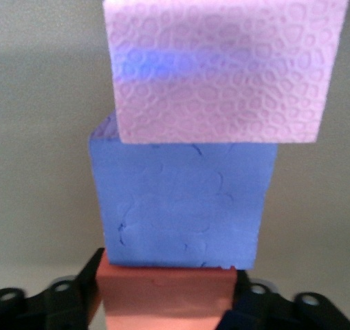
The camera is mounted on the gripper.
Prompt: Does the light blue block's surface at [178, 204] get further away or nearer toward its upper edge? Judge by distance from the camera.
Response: nearer

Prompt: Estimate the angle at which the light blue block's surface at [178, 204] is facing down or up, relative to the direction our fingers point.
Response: 23° down

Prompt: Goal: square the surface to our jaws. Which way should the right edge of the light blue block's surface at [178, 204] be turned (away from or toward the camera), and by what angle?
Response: 0°

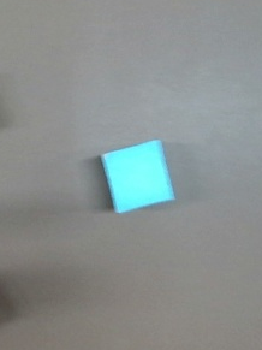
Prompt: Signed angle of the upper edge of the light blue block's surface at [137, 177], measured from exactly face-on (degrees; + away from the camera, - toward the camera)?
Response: -1

